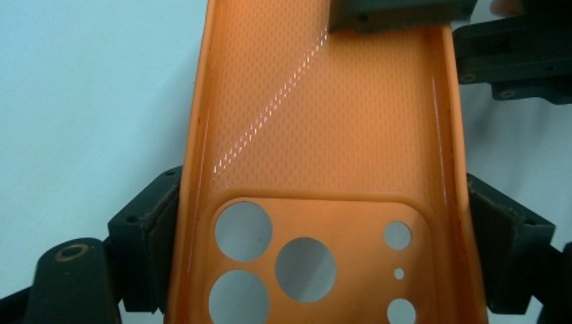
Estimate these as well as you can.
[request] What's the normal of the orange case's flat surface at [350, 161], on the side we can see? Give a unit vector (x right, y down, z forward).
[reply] x=0.06, y=-0.24, z=-0.97
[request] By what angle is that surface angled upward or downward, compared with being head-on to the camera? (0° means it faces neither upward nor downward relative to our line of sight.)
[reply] up by 14 degrees
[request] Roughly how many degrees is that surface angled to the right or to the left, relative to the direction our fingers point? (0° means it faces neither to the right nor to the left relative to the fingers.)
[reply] right by 4 degrees
